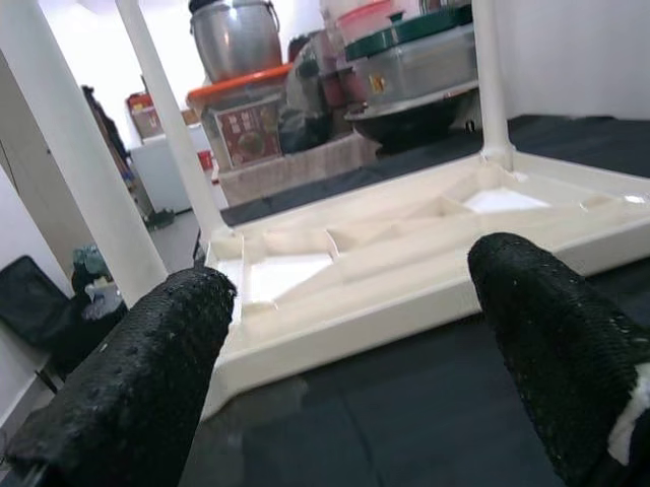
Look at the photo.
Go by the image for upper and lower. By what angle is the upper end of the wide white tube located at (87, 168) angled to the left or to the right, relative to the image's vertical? 26 degrees left
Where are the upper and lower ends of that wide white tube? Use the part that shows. (4, 0) and (149, 297)
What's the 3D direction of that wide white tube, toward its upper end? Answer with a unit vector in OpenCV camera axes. (-0.24, -0.89, -0.38)
